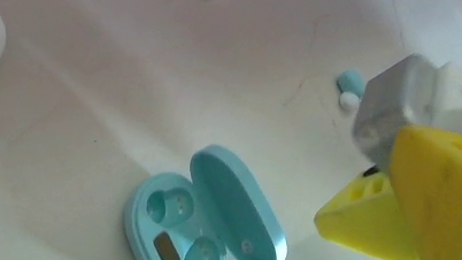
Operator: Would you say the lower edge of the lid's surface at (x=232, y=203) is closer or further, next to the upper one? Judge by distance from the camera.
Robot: further
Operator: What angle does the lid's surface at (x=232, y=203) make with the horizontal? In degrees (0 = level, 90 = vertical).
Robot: 89 degrees
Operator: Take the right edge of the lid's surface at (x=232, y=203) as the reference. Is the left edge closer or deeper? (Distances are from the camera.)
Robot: deeper
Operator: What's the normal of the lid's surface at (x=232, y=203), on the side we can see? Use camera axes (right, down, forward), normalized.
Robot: [-0.63, 0.47, -0.62]
